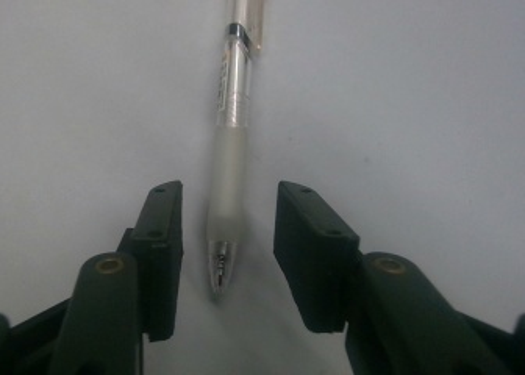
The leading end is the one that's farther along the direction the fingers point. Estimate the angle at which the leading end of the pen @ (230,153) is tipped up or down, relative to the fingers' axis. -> 60° up
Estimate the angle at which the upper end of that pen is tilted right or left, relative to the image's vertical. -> 5° right
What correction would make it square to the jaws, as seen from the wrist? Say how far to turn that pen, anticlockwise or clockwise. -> turn it 6° anticlockwise
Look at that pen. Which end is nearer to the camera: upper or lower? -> the lower end
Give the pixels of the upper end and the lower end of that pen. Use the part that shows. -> (242,0) and (219,295)
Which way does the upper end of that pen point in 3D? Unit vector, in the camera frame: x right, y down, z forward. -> (0.06, -0.97, 0.22)
